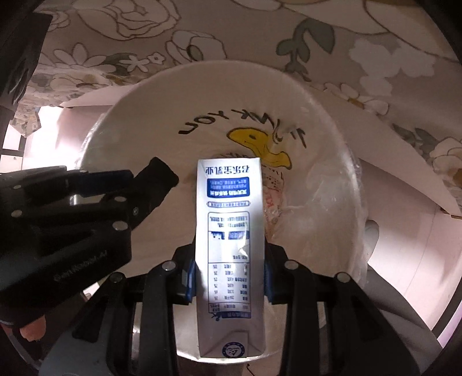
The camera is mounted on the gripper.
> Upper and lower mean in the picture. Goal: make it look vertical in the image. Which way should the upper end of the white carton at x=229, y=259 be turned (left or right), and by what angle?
turn it right by 1°
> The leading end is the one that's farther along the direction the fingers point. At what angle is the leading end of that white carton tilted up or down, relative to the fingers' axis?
up by 56°
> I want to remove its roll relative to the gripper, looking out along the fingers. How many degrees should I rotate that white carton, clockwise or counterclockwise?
turn it clockwise by 2°
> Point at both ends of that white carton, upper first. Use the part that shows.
x=227, y=158 and x=232, y=358
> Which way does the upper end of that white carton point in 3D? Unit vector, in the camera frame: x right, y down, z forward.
x=-0.03, y=-0.94, z=0.34
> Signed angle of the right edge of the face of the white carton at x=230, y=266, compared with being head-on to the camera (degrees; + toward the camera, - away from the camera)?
2
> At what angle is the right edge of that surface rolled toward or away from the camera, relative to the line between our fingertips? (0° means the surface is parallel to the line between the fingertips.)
toward by 2°
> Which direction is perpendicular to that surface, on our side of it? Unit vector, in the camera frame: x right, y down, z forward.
x=-0.03, y=-0.34, z=-0.94
